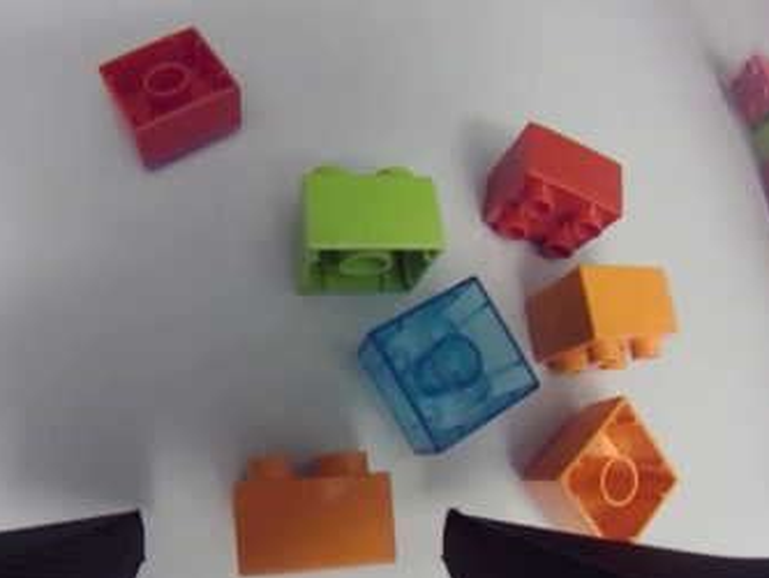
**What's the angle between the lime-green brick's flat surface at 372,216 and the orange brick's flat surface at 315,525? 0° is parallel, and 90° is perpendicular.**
2°

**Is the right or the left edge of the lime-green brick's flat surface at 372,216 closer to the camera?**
the left edge

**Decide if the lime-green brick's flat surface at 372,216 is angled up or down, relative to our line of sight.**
up

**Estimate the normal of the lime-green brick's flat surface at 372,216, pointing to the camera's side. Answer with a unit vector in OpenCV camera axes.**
x=0.22, y=-0.32, z=-0.92

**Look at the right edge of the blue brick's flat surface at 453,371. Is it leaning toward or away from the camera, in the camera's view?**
away from the camera

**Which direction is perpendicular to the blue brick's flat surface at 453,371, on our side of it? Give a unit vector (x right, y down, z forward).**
x=0.16, y=-0.33, z=-0.93

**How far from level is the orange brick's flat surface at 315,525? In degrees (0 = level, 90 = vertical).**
2°

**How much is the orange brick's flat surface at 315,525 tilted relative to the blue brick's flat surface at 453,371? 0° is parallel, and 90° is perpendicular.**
2°

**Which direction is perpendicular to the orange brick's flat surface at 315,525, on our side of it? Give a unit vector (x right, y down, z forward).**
x=0.19, y=-0.33, z=-0.92

